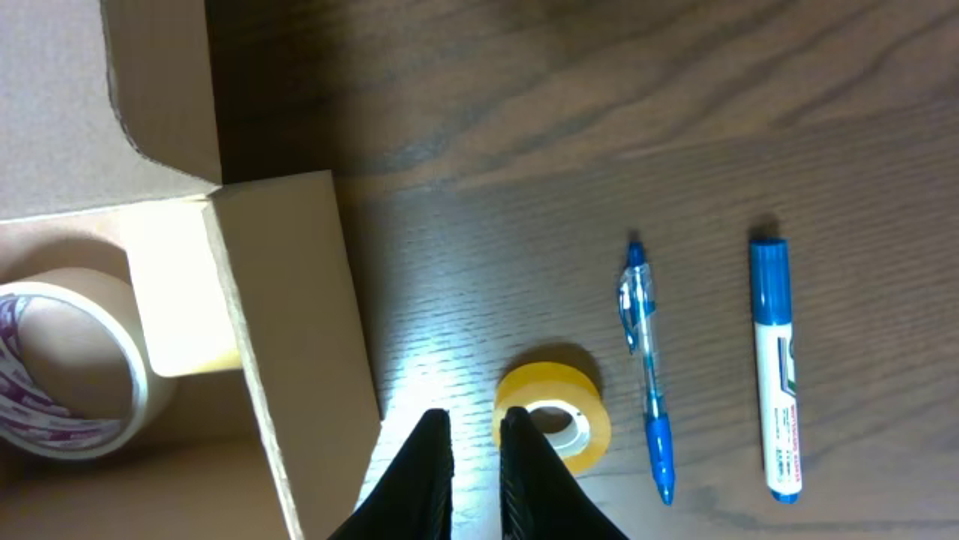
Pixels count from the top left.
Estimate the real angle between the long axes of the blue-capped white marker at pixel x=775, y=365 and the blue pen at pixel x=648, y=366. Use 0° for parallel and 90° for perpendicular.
1°
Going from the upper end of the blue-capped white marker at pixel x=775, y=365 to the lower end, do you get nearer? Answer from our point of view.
no
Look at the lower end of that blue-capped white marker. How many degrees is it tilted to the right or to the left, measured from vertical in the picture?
5° right
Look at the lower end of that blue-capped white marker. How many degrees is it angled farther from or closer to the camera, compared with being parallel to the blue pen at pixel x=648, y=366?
0°
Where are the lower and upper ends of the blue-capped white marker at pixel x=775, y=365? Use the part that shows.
x=786, y=503 and x=765, y=239
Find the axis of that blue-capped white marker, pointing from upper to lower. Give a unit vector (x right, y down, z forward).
[0.22, 0.94, 0.25]
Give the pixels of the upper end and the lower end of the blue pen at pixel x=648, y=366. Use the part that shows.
x=628, y=242 and x=670, y=504
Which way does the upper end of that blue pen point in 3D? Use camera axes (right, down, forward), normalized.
[-0.23, -0.94, -0.24]
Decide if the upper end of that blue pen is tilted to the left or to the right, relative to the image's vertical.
left
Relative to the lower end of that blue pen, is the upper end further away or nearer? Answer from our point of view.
nearer
